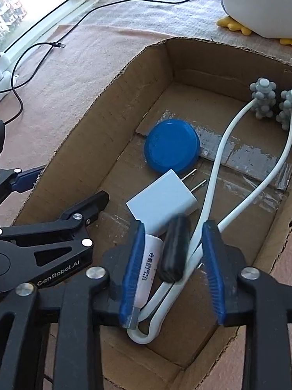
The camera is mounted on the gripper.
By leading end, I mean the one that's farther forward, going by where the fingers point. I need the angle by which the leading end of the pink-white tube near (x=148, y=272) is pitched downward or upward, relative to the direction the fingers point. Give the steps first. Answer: Ends: upper (x=156, y=236); lower (x=139, y=308)
Axis, lower to upper (right, down, forward): (0.25, -0.88, 0.41)
Fingers: (0.10, -0.37, 0.92)
Result: 42 degrees upward
